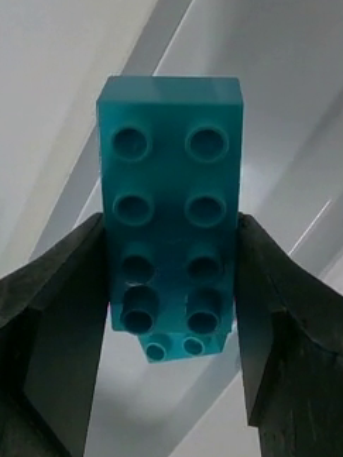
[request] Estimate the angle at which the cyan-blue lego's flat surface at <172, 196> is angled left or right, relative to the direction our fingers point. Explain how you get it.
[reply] Normal (right, down, forward): [-0.04, 0.53, -0.85]
Fingers: [0.03, -0.84, 0.54]
Result: 0 degrees.
